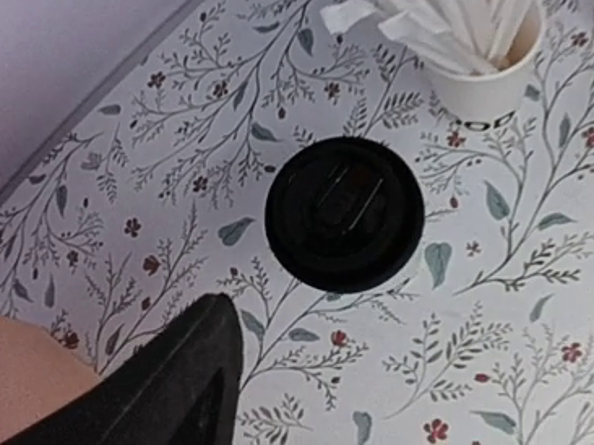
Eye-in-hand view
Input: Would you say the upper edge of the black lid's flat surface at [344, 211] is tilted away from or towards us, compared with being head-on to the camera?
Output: away
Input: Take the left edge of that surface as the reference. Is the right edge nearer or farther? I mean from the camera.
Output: nearer
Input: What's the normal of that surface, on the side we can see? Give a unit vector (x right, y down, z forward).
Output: [-0.29, -0.24, -0.93]
